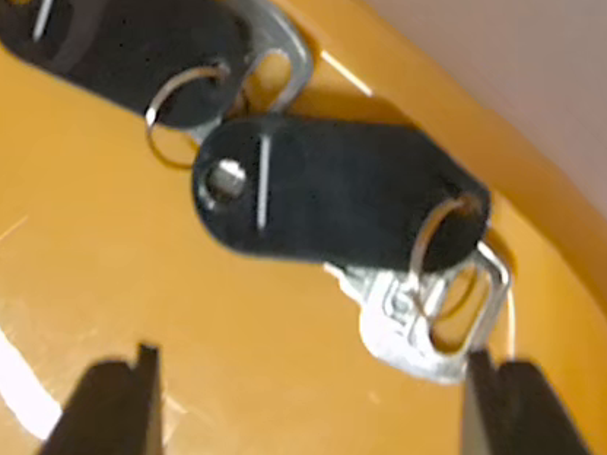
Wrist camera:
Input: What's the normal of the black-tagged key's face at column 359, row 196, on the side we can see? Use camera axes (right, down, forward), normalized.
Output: [-0.06, 0.29, -0.96]
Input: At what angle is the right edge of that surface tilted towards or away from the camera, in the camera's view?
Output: 0 degrees
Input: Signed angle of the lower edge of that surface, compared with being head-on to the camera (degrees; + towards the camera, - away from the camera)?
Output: -15
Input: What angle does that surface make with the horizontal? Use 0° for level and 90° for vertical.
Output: 5 degrees
